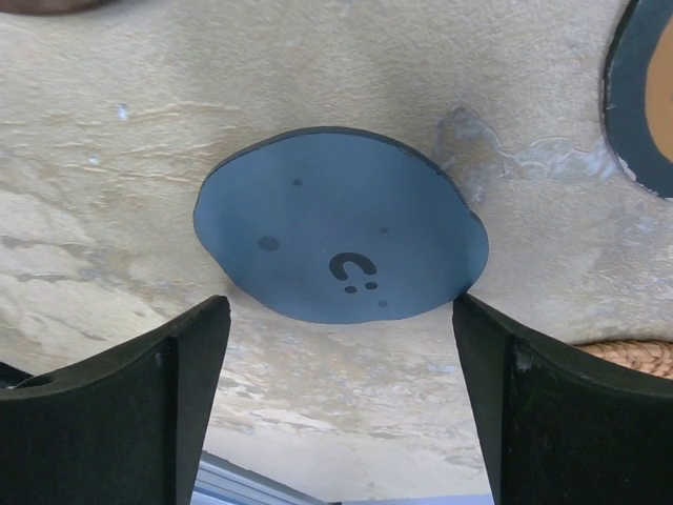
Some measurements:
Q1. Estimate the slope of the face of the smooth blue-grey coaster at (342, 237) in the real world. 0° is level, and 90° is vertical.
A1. 1 degree

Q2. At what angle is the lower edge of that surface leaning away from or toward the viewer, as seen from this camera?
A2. 45 degrees away

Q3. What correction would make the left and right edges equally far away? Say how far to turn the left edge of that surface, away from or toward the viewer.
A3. turn it 4 degrees toward the viewer

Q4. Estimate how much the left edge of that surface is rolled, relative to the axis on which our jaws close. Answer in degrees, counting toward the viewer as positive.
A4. -3

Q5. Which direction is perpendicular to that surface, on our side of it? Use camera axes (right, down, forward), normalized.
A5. x=-0.06, y=0.73, z=-0.68

